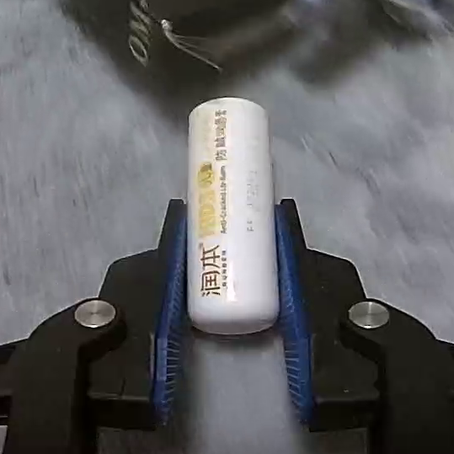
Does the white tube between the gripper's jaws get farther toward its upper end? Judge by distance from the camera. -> yes
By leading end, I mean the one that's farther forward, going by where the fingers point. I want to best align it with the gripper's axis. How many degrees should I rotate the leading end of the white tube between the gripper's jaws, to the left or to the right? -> turn it 1° right
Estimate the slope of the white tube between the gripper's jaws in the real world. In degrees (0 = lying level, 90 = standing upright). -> 2°
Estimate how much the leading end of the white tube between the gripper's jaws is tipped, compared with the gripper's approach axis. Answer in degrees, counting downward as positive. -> -34
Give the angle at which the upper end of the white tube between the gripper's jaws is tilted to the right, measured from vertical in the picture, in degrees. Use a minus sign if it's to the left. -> -1
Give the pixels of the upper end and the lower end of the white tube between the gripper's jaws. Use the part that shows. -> <229, 98> and <232, 334>
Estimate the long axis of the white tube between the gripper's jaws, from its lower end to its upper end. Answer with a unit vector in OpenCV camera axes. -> [-0.01, -0.90, 0.43]
